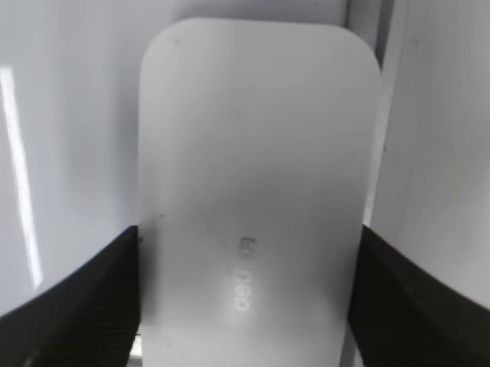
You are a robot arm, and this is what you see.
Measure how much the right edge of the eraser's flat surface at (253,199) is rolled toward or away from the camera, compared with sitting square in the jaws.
toward the camera by 2°
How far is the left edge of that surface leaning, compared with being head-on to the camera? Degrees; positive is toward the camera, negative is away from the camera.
1
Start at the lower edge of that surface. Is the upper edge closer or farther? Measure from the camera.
closer
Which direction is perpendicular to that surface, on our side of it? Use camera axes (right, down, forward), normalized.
(0.00, 0.22, -0.98)
